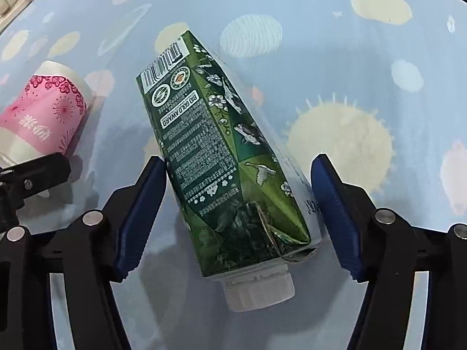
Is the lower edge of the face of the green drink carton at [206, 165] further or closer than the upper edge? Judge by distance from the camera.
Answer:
Closer
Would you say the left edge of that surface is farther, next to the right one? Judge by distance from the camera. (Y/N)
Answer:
Y
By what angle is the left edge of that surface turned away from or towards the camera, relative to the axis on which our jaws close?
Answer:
30 degrees away
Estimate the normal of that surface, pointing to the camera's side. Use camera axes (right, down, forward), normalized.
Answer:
[-0.51, -0.13, -0.85]
